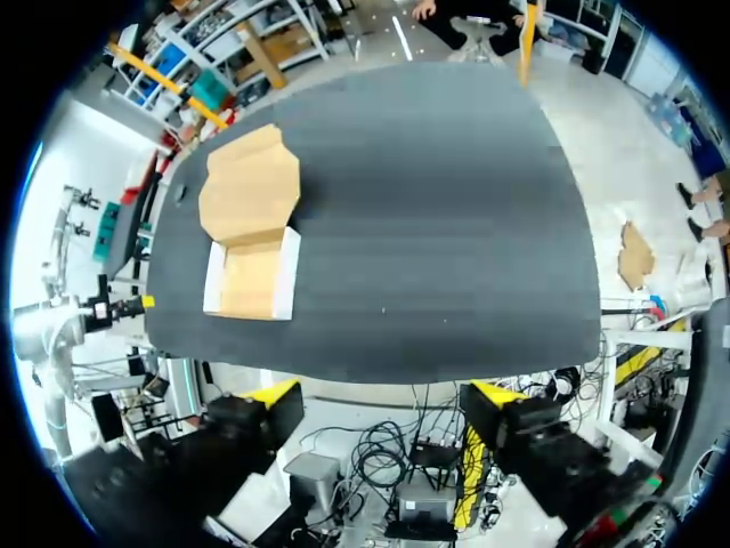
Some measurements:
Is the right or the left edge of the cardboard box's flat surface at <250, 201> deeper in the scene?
The left edge
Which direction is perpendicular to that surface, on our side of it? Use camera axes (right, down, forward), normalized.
x=-0.27, y=0.26, z=-0.93
